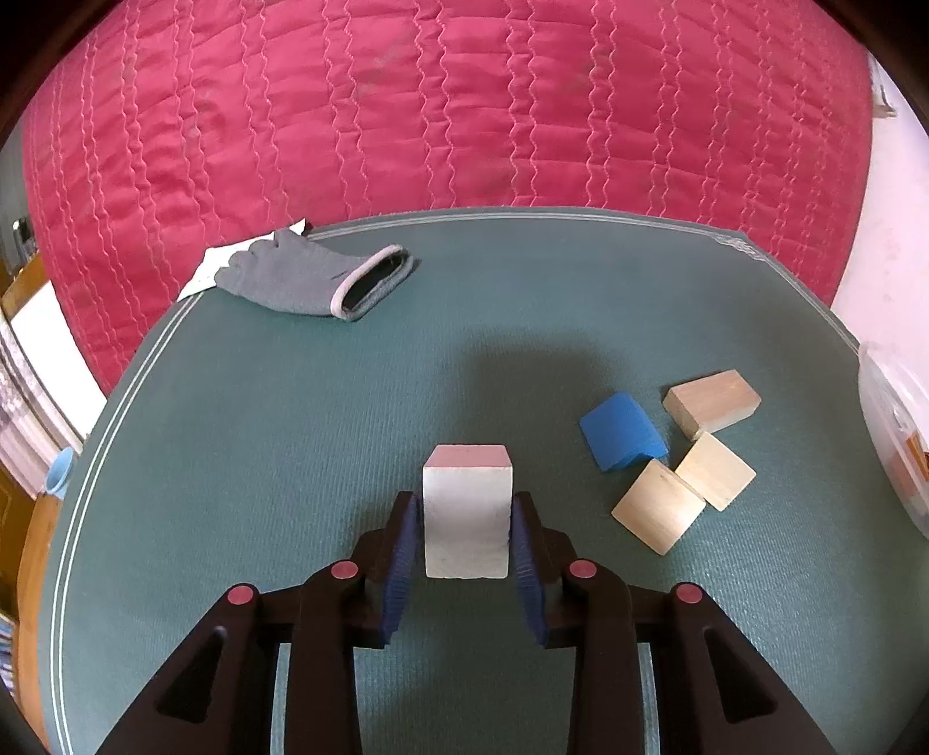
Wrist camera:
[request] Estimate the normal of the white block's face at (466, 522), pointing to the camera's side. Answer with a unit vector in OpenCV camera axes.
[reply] x=-0.06, y=-0.07, z=-1.00
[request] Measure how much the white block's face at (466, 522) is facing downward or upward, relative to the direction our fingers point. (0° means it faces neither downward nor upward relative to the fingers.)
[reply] 15° upward.
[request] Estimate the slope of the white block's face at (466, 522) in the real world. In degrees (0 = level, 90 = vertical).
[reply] 42°.
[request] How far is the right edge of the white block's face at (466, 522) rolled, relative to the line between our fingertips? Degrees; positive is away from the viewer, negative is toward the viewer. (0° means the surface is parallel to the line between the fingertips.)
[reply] -4
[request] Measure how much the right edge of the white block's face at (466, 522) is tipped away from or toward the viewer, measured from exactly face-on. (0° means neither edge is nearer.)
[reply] 3° toward the viewer.
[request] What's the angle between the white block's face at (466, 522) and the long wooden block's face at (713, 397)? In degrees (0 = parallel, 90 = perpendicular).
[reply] 36°.
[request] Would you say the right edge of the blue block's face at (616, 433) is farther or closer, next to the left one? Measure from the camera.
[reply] Closer.
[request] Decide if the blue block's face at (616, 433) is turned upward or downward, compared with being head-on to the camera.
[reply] Upward.
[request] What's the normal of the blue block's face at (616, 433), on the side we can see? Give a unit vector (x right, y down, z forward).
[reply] x=-0.67, y=-0.39, z=-0.63
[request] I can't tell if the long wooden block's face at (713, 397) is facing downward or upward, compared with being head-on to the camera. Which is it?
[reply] Upward.
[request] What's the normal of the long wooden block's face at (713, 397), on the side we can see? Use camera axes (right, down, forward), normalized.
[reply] x=-0.03, y=-0.64, z=-0.77
